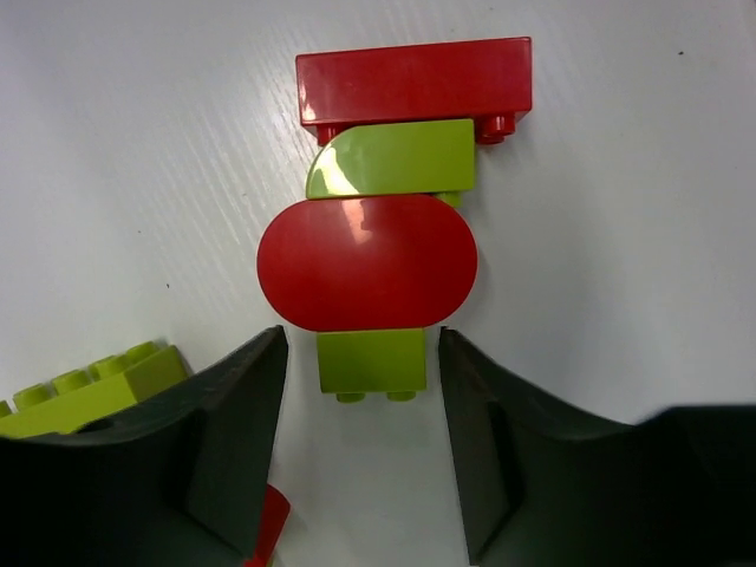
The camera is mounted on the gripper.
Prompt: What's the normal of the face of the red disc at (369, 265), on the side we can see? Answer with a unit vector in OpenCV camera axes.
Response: (-0.06, 0.13, -0.99)

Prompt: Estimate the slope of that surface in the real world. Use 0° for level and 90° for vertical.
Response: 2 degrees

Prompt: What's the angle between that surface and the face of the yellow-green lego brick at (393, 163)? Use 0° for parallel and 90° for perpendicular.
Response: 1 degree

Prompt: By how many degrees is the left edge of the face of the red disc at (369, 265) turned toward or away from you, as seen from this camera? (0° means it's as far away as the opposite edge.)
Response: away from me by 4 degrees

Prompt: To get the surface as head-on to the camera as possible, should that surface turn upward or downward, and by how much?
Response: turn it upward by 5 degrees

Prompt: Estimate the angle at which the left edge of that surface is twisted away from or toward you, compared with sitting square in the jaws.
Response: away from me by 3 degrees

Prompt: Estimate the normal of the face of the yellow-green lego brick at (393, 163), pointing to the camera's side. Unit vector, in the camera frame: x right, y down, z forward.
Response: (-0.04, 0.15, -0.99)

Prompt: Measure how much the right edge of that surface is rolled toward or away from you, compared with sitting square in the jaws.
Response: toward me by 2 degrees

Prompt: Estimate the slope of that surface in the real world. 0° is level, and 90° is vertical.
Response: 2 degrees

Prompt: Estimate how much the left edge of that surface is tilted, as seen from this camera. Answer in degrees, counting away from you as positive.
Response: 0

